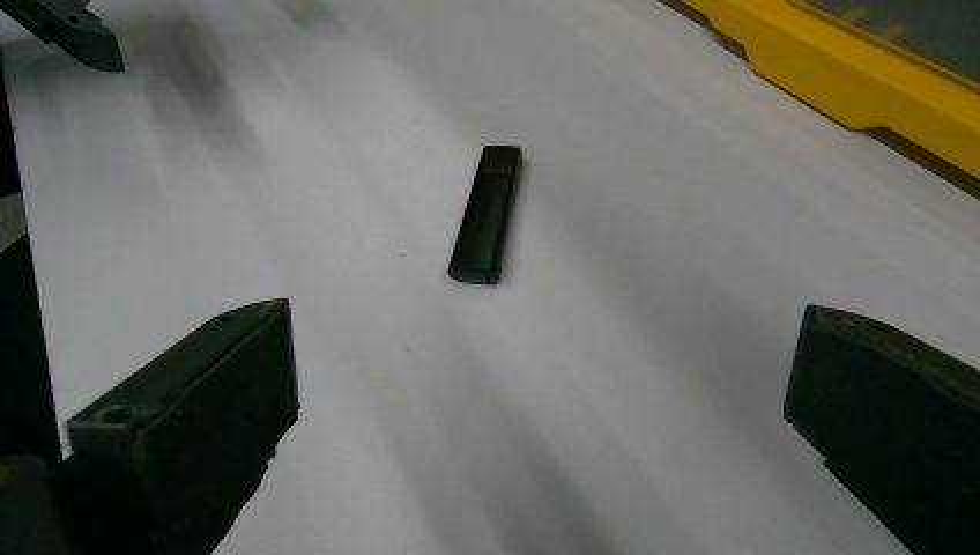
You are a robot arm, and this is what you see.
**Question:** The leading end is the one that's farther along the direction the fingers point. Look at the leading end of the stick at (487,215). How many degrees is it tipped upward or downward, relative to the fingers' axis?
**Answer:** up by 41°

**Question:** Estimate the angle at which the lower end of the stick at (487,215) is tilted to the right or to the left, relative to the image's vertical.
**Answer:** left by 14°

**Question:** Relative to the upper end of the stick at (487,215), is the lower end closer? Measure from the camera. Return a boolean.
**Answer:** true

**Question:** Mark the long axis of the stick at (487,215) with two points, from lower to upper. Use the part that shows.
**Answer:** (470,284) and (505,143)

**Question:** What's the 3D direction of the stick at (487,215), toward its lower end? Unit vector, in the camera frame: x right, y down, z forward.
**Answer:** [-0.19, 0.84, -0.50]

